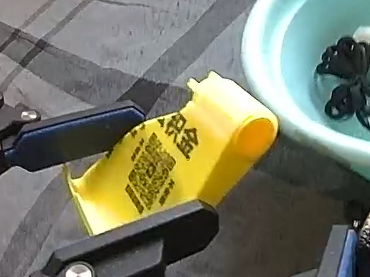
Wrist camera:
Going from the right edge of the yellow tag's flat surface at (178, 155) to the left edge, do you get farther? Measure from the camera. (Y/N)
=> Y
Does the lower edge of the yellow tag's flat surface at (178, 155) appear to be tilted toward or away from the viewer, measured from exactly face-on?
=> Toward.
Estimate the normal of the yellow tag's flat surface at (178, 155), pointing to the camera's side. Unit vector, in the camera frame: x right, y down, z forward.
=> (-0.72, -0.28, -0.64)
